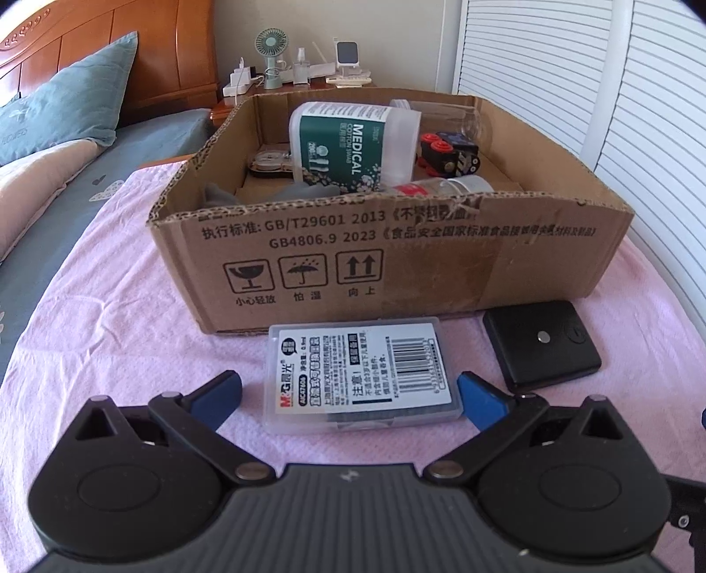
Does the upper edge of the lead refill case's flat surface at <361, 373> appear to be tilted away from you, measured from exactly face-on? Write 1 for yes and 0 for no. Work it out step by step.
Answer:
Normal (right, down, forward): [0.01, -0.67, -0.74]
Result: 1
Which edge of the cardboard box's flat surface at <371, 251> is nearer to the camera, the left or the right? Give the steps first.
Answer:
Normal (right, down, forward): [0.11, 0.70, -0.70]
Result: left
